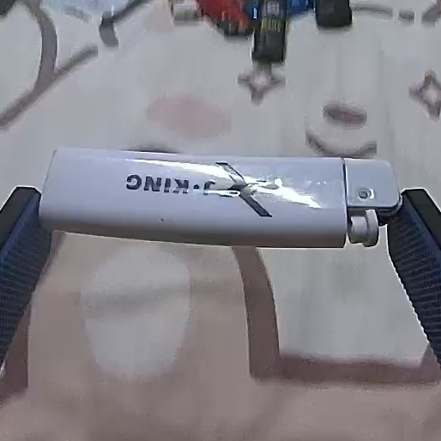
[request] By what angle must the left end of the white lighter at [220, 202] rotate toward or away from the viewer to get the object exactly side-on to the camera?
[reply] turn it toward the viewer by 5 degrees
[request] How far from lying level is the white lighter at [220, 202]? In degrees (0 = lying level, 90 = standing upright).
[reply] 2 degrees
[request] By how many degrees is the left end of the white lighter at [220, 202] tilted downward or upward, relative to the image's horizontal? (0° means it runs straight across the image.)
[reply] up by 2 degrees
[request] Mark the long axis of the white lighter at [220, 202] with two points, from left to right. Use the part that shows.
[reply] [39, 190] and [401, 203]
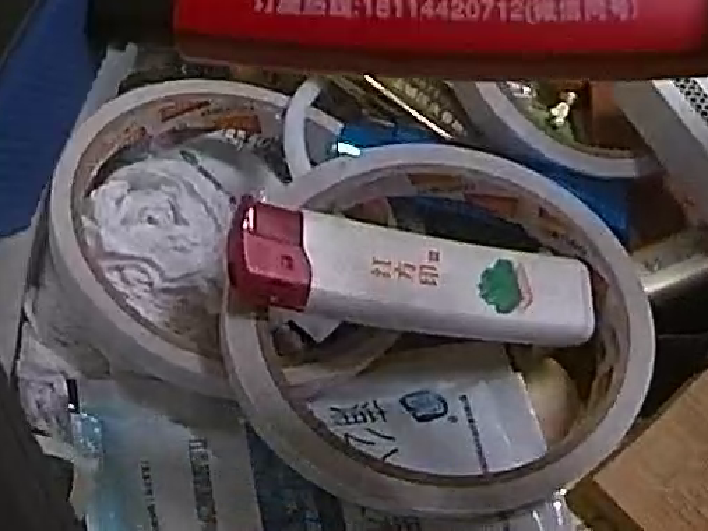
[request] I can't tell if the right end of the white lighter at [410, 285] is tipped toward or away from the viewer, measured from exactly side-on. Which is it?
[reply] away
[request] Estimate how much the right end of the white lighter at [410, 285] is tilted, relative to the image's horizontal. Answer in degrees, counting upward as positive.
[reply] -10
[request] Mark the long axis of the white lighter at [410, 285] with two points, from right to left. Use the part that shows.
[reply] [598, 308] and [226, 242]
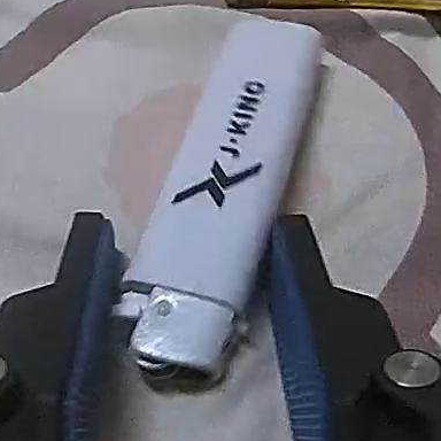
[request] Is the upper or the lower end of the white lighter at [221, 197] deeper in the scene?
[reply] upper
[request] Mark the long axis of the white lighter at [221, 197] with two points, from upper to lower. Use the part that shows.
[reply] [279, 17] and [159, 376]
